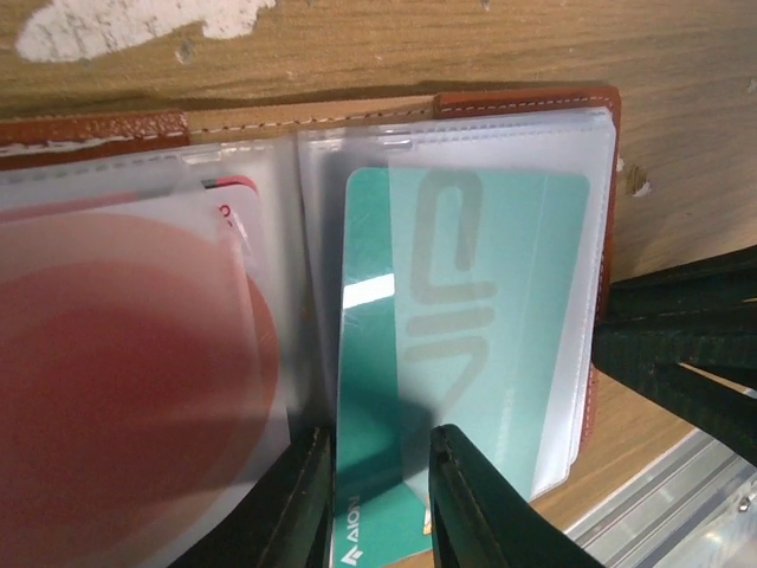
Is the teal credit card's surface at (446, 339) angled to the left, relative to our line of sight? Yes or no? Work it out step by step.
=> Normal (right, down, forward): x=0.49, y=0.27, z=-0.83
Result: no
